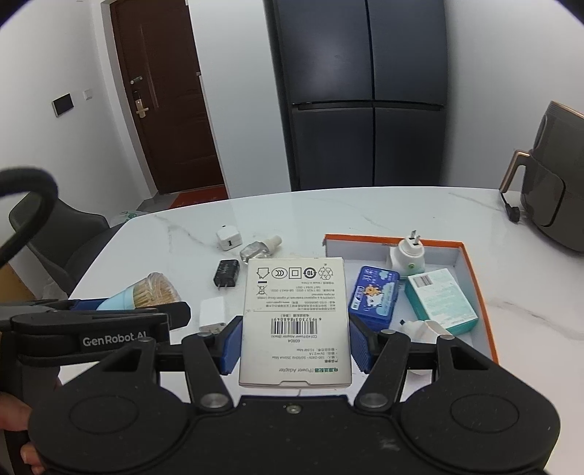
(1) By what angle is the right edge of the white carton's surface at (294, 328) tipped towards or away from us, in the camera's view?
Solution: towards by 1 degree
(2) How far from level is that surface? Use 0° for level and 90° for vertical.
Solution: 19 degrees
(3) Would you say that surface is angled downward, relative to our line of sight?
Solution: no
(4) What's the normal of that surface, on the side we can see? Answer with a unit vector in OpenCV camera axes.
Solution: x=-0.03, y=-0.57, z=-0.82
